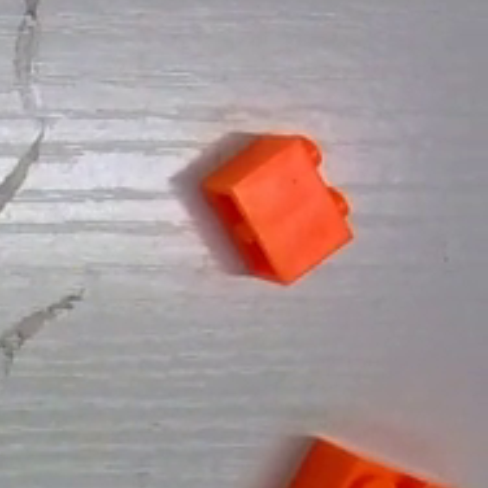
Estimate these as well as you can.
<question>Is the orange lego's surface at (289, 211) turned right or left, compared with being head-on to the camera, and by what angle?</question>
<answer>Right by 31 degrees.</answer>
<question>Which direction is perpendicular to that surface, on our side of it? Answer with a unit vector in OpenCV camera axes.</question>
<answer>[0.49, 0.14, -0.86]</answer>
